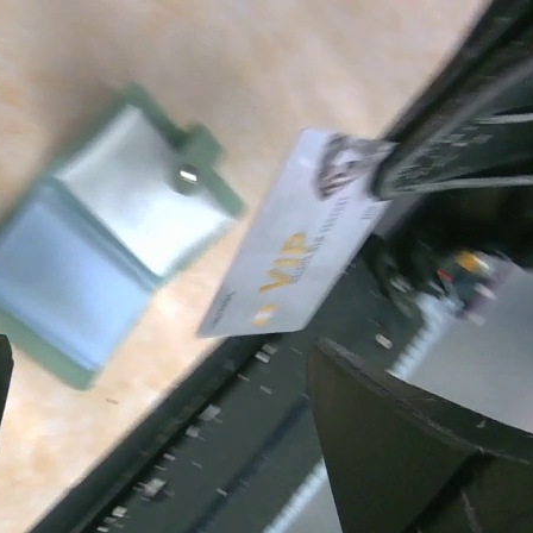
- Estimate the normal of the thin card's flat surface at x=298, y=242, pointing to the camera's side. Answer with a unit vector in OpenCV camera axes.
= [0.49, 0.63, -0.60]
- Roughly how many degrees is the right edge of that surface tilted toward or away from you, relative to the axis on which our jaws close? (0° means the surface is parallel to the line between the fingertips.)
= 21 degrees away from me
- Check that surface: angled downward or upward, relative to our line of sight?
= downward
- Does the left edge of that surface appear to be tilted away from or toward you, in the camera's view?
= toward me
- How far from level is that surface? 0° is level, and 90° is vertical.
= 36 degrees
